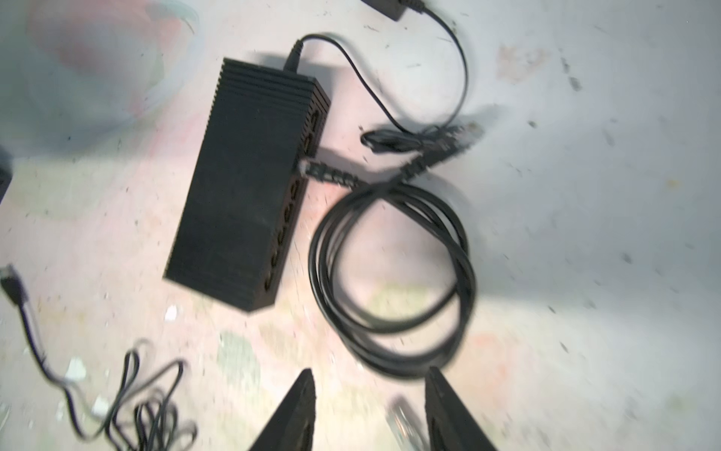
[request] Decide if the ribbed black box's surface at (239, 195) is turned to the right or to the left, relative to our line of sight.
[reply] left
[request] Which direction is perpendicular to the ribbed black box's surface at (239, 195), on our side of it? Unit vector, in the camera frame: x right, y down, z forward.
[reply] x=-0.18, y=-0.10, z=-0.98
